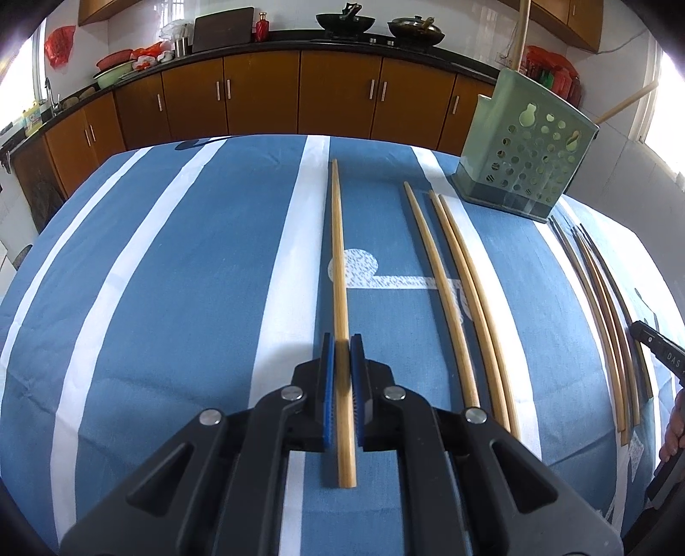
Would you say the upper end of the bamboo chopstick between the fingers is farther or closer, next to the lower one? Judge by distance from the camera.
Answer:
Farther.
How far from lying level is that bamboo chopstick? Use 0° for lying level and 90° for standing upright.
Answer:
1°.
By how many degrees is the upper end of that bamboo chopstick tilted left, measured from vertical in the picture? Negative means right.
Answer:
2
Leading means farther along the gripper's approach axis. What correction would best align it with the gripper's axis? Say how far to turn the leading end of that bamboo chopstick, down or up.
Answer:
Turn it down by 35°.
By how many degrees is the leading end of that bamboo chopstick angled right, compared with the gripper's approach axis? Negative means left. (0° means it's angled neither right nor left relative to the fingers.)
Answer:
-2
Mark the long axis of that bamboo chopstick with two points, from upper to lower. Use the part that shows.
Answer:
(334, 159) and (348, 487)
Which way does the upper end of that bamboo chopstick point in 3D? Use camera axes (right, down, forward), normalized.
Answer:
x=-0.04, y=-0.77, z=0.64
